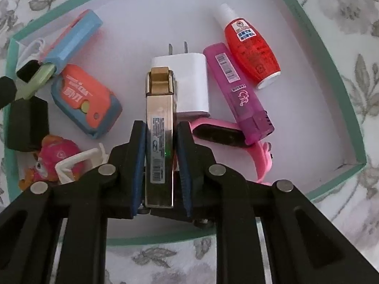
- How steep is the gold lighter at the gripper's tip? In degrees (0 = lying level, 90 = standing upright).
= 3 degrees.
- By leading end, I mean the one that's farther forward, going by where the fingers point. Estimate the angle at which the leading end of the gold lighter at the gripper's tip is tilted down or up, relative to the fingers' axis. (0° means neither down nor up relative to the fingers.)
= 50 degrees up.
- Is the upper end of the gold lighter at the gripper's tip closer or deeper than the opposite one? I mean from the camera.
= Deeper.
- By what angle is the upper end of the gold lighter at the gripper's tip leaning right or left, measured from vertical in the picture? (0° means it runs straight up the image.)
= 0 degrees.
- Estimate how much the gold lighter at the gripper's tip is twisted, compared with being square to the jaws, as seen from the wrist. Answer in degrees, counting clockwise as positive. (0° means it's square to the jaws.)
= 0
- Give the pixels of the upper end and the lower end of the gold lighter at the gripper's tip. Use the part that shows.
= (160, 67) and (160, 207)
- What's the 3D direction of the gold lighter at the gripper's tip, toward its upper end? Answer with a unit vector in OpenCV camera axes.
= [-0.03, -0.99, 0.11]
